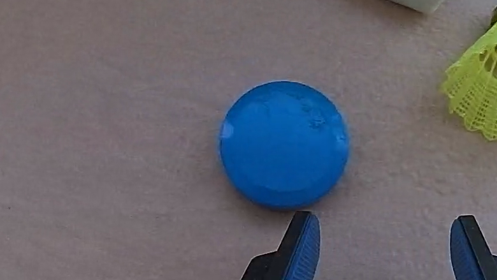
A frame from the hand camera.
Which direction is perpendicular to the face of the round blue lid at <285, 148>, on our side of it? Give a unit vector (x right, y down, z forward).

(-0.04, -0.30, -0.95)

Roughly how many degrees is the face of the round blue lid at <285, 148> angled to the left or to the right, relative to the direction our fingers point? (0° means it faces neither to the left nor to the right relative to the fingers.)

19° to the right

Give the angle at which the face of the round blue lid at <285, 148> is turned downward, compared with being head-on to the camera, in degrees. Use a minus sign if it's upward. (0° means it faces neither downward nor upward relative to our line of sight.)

-16

